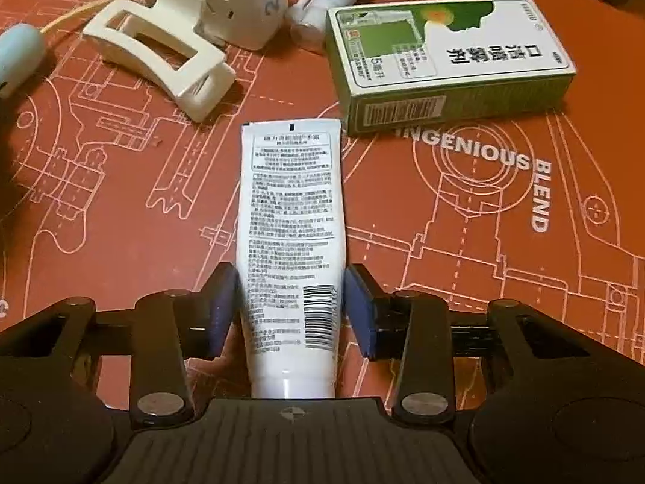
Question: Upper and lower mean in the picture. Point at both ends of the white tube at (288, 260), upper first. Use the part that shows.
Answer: (286, 119) and (290, 399)

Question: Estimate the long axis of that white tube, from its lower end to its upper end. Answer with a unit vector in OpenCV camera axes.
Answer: (-0.05, -0.90, 0.43)

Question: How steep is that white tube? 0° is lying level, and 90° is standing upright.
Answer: 7 deg.

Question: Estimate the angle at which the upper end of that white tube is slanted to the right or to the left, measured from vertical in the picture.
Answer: 1 deg left.

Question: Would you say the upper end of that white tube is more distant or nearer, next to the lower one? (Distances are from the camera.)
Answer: More distant.

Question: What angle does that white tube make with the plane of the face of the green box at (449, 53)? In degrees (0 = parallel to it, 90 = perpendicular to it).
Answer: 6 deg.

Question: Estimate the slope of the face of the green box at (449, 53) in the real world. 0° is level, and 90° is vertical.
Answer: 1 deg.

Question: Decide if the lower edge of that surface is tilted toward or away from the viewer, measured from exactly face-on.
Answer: Toward.

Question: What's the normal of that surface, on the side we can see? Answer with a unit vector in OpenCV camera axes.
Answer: (-0.01, -0.33, -0.95)

